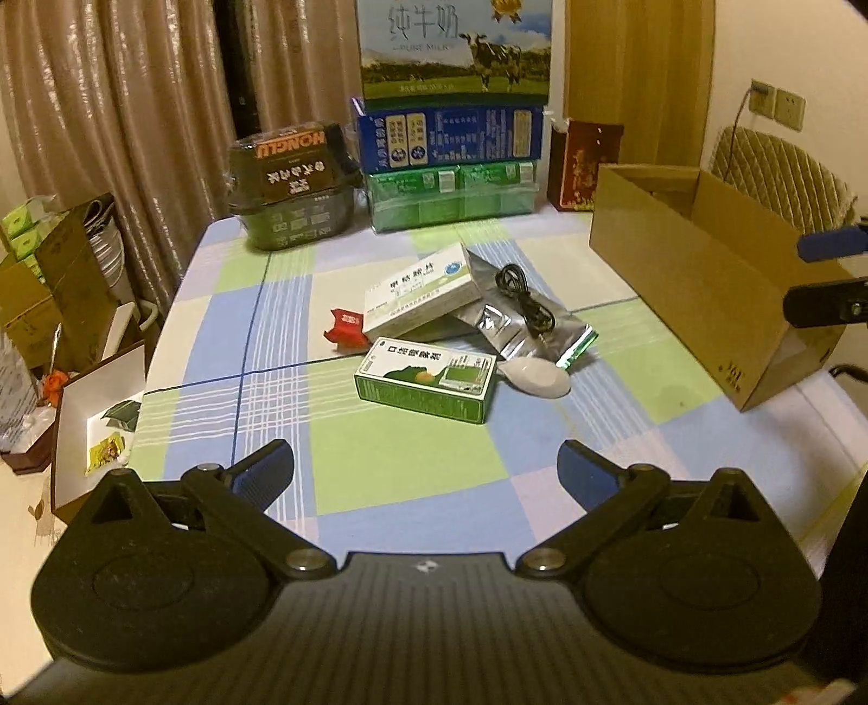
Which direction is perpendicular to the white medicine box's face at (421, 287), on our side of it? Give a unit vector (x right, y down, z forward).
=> (-0.48, -0.55, -0.69)
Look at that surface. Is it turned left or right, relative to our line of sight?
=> Left
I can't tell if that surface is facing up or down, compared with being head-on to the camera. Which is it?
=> Up
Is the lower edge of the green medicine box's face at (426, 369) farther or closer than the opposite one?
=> Closer
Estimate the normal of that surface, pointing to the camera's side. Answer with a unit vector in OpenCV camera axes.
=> (-0.05, -0.75, -0.65)
